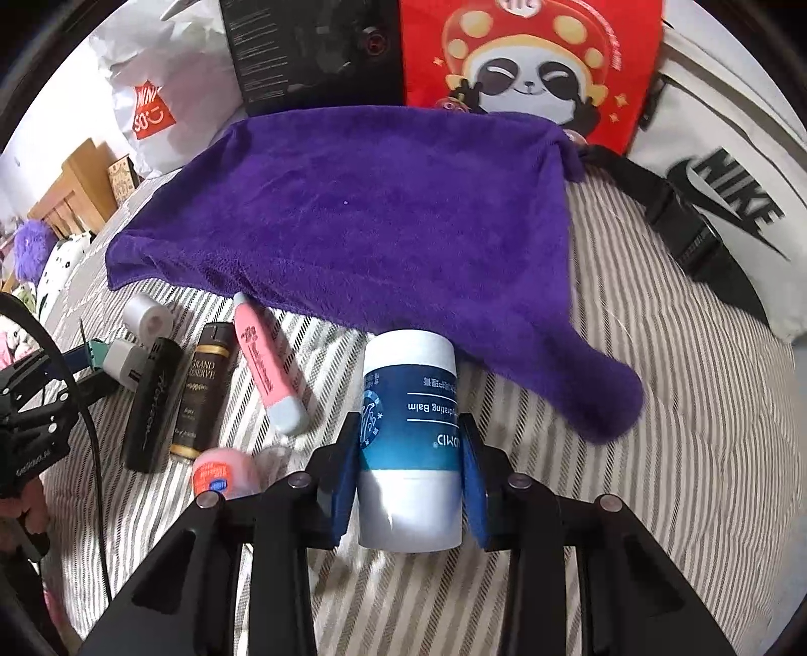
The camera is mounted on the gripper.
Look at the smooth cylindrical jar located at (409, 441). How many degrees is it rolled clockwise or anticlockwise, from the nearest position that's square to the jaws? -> 1° clockwise.
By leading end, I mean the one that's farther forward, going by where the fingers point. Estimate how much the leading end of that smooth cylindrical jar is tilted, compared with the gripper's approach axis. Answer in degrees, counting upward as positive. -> 46
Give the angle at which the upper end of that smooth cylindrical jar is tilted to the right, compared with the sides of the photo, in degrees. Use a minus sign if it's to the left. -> 0
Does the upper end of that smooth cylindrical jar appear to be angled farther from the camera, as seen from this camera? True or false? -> True.
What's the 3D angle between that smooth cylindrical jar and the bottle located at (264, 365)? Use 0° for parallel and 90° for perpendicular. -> 35°.
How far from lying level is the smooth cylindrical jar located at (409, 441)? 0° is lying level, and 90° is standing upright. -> 1°.
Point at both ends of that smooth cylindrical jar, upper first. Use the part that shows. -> (410, 330) and (408, 552)
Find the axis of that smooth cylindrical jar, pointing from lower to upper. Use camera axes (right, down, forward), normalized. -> [0.02, -0.85, 0.53]
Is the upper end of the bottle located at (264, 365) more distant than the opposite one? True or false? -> True.
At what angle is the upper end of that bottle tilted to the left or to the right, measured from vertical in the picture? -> 23° to the left.
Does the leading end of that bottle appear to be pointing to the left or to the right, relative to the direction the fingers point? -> To the left.
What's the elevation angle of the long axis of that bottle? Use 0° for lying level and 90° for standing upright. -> 0°.
